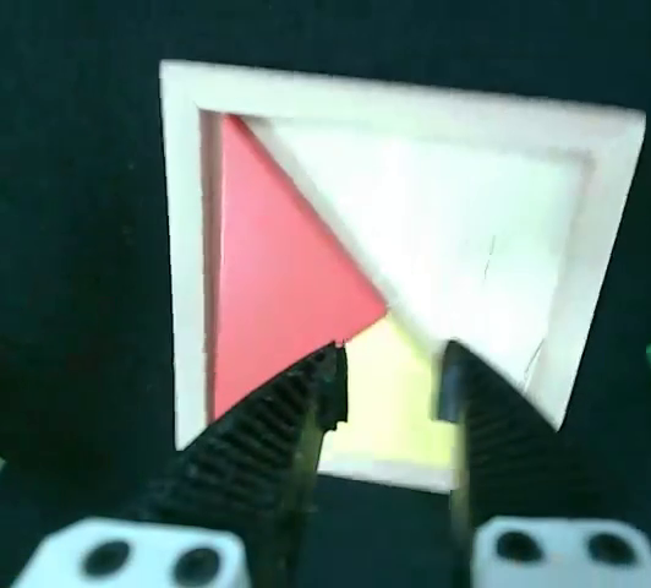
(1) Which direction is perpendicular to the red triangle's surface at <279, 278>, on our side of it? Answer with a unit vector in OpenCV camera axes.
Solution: (-0.14, 0.39, -0.91)
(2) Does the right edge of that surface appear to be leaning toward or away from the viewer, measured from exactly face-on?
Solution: toward
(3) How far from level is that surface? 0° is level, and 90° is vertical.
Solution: 0 degrees
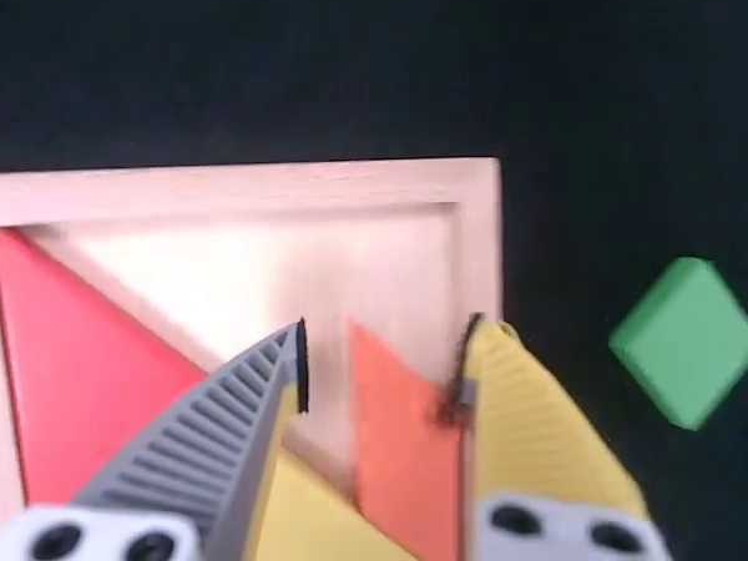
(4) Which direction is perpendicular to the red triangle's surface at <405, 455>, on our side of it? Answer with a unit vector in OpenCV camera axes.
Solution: (0.29, 0.11, -0.95)
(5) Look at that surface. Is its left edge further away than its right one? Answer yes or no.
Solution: no
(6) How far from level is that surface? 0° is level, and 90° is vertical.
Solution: 2 degrees
